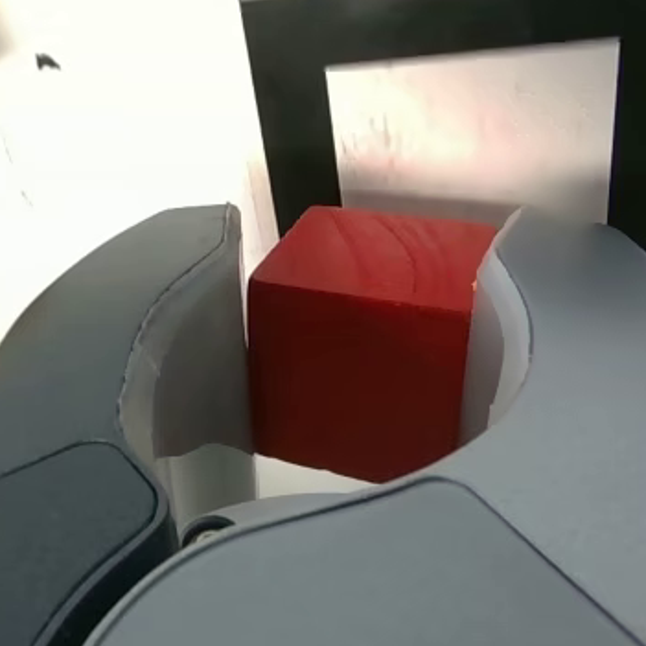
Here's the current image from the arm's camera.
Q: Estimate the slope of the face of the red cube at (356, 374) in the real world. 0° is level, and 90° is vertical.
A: 13°
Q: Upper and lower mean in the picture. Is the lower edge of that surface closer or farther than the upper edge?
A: Farther
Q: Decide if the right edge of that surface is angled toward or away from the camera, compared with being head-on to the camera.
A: Toward the camera
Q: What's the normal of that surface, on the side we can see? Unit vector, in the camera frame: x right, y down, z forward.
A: [-0.26, 0.36, -0.90]
